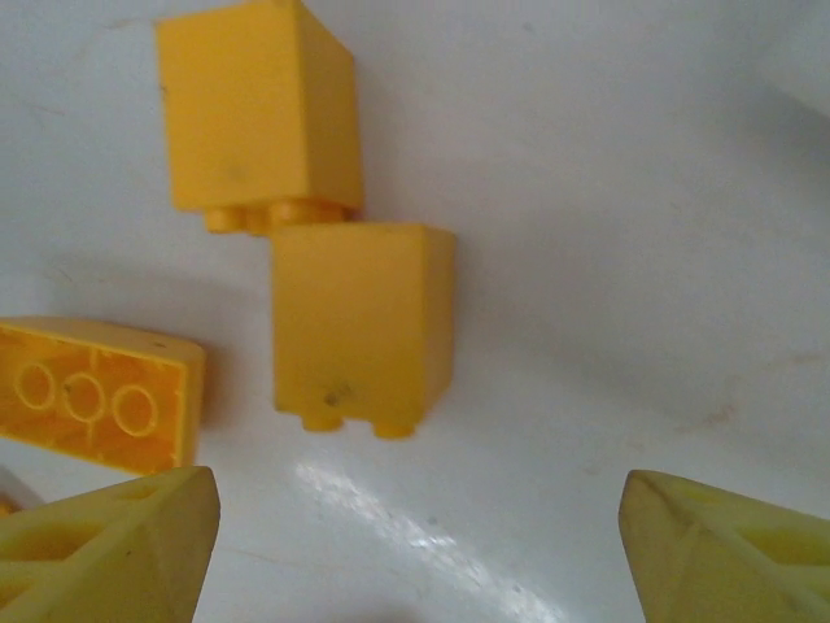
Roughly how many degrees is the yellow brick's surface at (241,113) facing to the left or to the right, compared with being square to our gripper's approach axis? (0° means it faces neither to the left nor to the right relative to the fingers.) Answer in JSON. {"direction": "left", "degrees": 14}
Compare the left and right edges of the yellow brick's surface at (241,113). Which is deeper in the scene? the left edge
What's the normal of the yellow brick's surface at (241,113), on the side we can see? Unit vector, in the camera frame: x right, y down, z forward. (-0.24, 0.11, -0.97)
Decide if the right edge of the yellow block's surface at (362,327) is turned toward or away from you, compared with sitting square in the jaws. toward
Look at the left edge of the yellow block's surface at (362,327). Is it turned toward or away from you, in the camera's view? away
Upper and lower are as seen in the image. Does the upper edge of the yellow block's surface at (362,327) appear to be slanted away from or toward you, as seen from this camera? toward
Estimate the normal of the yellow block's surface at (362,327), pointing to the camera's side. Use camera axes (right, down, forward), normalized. (-0.24, 0.11, -0.96)
